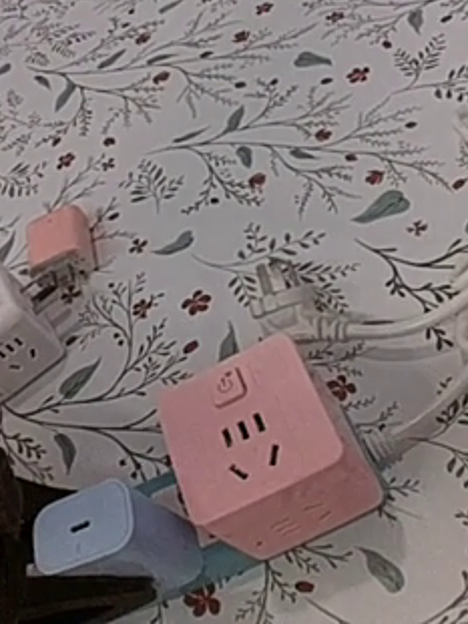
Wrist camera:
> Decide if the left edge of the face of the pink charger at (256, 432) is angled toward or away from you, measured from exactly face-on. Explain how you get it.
Normal (right, down, forward): x=-0.38, y=-0.51, z=-0.77
Result: away from me
